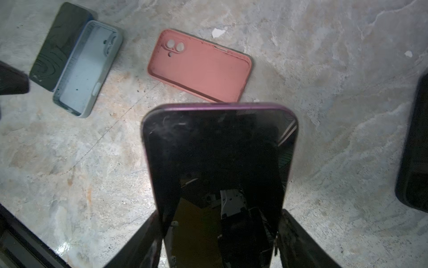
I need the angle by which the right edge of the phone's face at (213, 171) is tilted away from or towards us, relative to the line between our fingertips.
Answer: 3 degrees away from us.
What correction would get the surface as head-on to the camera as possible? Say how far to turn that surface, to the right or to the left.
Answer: Turn it 2 degrees to the left.
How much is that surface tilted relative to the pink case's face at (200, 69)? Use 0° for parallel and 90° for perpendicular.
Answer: 33 degrees.
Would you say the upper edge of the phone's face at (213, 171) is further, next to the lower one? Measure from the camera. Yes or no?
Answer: No.
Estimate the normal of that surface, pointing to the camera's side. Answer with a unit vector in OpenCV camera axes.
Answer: x=0.03, y=0.41, z=-0.91
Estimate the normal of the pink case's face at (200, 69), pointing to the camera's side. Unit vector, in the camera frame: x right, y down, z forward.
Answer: x=-0.19, y=-0.10, z=-0.98
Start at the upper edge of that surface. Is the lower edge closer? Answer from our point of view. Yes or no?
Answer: Yes.
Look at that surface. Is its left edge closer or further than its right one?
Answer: Further.
